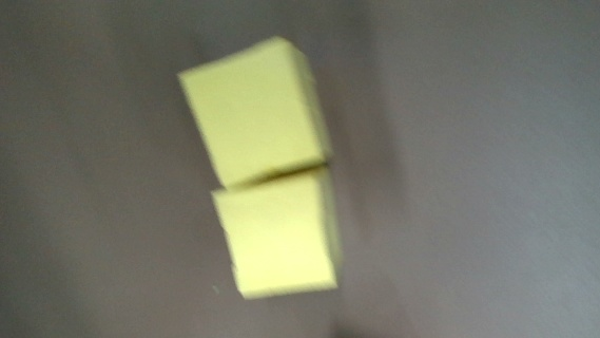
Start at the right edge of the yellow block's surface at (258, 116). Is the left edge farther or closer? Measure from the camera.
Farther.
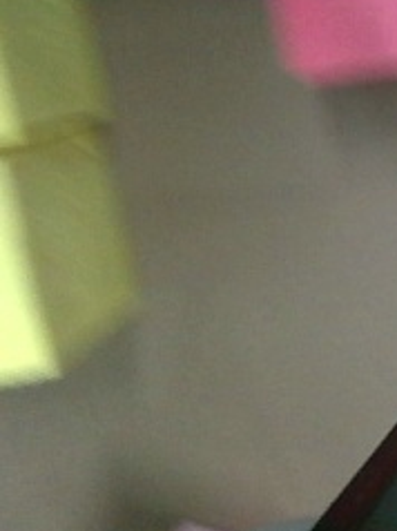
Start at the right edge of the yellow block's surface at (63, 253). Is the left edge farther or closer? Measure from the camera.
Closer.
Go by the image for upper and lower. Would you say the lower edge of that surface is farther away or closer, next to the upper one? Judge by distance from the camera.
Closer.
